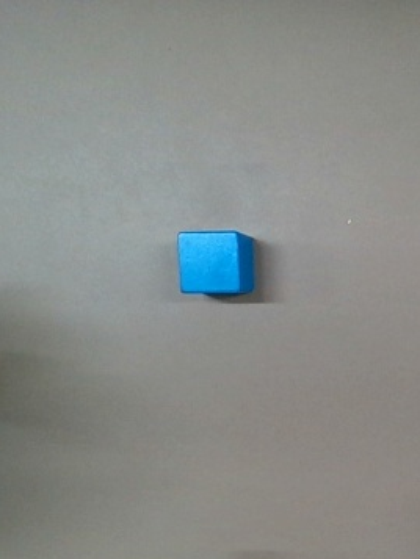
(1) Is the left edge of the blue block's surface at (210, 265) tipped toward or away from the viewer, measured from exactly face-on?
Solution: Away
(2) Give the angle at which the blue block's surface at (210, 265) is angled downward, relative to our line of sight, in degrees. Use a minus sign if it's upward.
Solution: 1
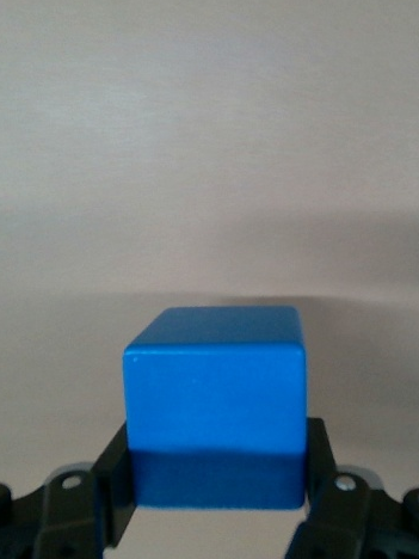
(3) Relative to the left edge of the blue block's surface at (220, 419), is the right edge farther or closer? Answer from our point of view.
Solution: Closer
